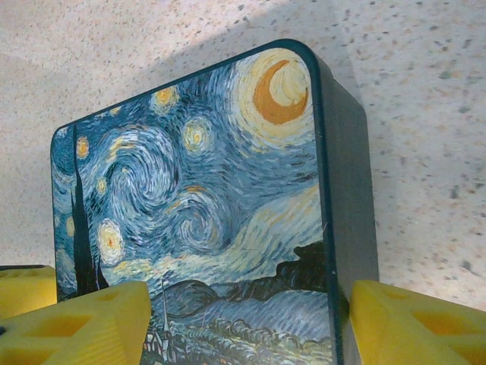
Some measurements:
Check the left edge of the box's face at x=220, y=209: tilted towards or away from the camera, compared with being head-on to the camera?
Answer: Away.
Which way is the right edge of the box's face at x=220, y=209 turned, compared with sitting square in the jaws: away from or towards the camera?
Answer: Towards.
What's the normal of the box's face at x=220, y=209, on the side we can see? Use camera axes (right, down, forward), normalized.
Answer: [-0.56, 0.01, -0.83]
